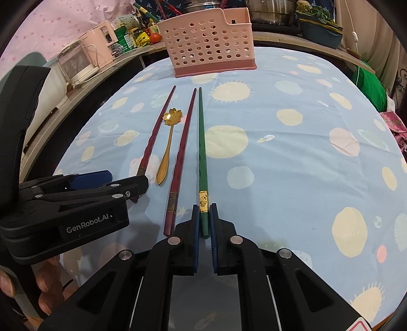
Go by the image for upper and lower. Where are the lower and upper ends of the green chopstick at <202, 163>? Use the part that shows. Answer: <205, 238> and <200, 87>
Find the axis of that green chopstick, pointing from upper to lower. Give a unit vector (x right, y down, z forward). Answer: [0.03, 0.79, -0.61]
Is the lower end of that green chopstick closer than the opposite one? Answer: Yes
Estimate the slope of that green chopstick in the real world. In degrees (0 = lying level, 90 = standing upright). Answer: 1°
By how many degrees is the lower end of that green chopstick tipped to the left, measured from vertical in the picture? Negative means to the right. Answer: -2
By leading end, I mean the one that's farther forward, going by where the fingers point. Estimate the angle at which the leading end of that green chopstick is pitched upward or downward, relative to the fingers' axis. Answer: 39° up
